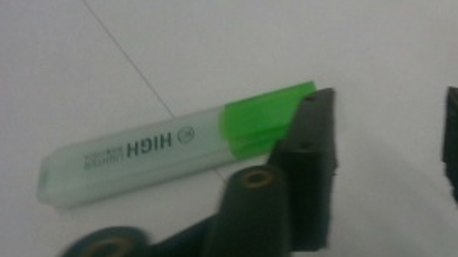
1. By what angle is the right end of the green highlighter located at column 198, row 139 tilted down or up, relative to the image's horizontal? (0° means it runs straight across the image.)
up by 18 deg
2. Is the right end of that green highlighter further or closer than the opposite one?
closer
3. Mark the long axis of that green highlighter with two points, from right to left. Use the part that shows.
column 319, row 101 and column 36, row 191
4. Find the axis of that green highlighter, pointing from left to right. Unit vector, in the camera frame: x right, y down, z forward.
[0.90, -0.29, -0.31]
